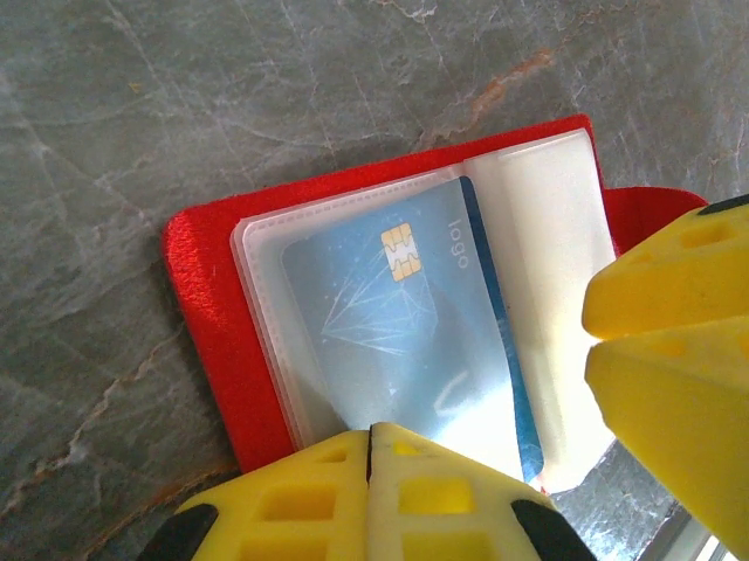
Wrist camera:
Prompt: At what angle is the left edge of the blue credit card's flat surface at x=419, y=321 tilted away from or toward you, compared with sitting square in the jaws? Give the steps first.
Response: Normal (right, down, forward): [0.56, -0.01, -0.83]
Line between the fingertips: [1.00, -0.02, -0.01]
Result: 35 deg toward me.

